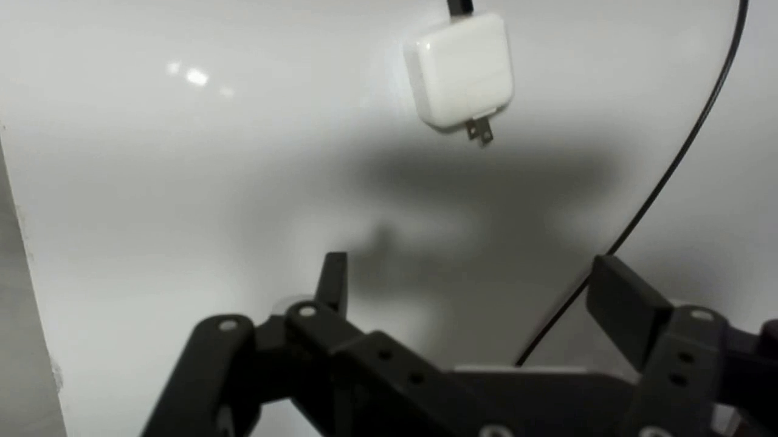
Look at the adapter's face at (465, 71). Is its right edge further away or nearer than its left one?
further away

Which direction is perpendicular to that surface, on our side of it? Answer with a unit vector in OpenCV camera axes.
x=0.30, y=0.37, z=-0.88

